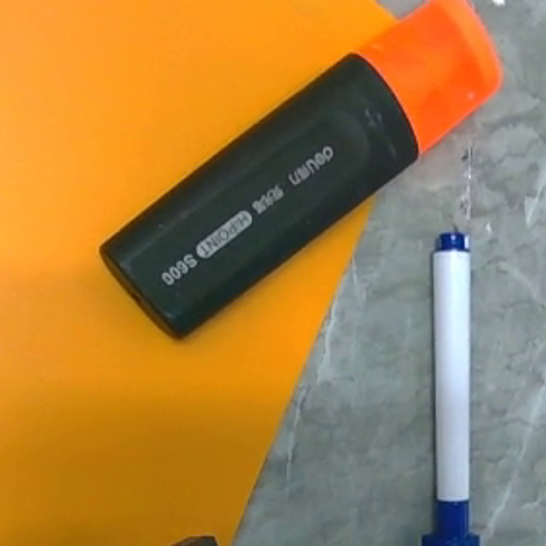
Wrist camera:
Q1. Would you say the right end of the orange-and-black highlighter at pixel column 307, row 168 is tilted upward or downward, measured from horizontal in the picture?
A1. Up.

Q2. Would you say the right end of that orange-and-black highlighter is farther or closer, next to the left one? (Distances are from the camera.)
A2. Farther.

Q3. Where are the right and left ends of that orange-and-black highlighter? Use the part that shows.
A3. column 483, row 26 and column 140, row 305

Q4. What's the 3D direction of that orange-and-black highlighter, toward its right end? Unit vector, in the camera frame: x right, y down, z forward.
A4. x=0.73, y=-0.63, z=0.28

